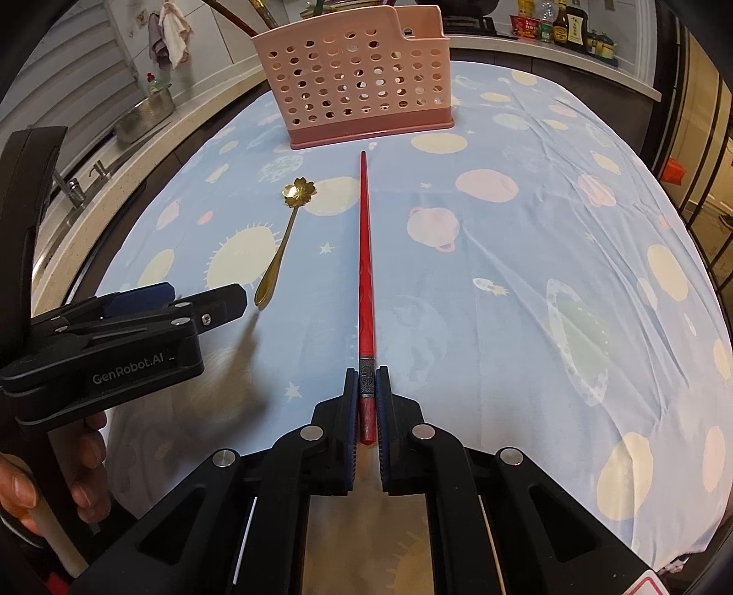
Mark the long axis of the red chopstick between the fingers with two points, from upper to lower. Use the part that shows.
(363, 151) and (368, 445)
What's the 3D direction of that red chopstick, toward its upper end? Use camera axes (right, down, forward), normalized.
x=-0.01, y=-0.82, z=0.58
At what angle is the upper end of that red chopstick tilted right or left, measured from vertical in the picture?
Left by 1 deg.
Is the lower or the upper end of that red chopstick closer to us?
Lower.
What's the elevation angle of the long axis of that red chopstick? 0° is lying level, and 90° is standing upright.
2 deg.
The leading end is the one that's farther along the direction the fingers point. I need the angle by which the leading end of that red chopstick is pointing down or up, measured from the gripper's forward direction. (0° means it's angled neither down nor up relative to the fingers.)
Up by 42 deg.
